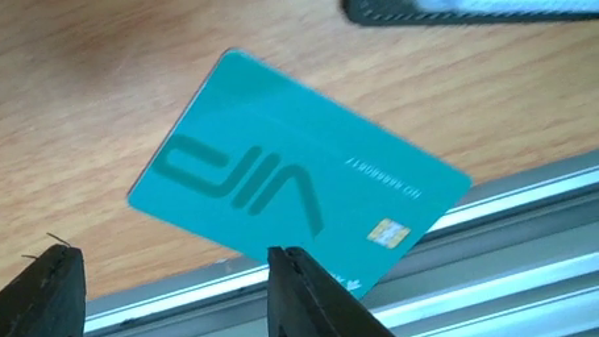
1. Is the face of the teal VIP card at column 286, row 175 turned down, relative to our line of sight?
Yes
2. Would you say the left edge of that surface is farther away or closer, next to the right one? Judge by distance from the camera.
Closer
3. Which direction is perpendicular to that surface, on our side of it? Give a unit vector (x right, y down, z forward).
[0.26, 0.58, -0.77]
